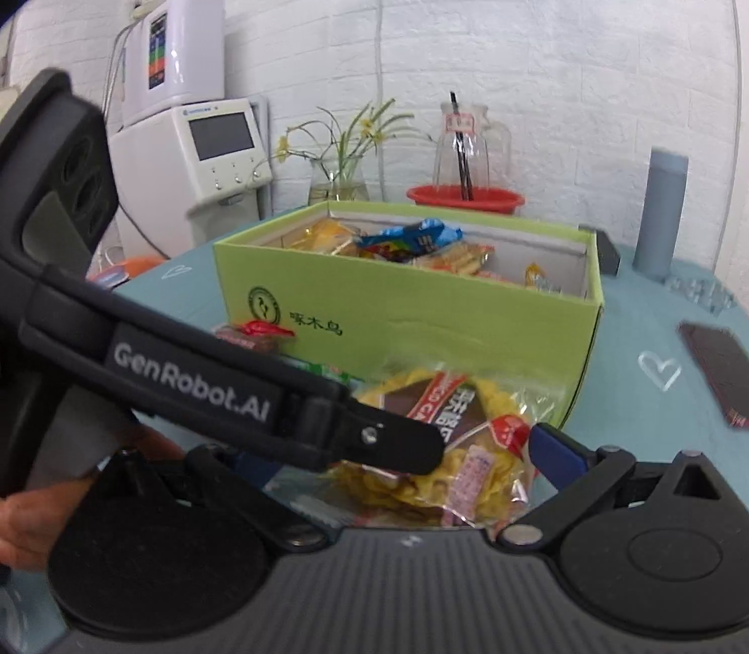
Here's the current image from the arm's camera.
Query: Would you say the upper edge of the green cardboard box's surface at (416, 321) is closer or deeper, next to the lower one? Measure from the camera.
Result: closer
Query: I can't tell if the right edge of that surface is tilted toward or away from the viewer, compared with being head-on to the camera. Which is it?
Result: toward the viewer
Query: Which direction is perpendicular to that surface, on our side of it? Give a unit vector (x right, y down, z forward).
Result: [-0.50, 0.45, -0.74]
